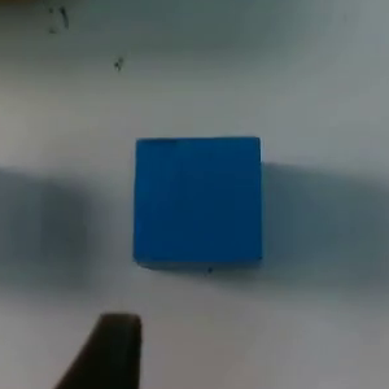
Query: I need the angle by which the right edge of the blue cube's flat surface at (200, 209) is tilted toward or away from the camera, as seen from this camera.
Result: 3 degrees toward
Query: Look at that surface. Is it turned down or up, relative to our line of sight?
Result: up
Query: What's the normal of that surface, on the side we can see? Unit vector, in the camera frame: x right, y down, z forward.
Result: [-0.06, -0.19, -0.98]
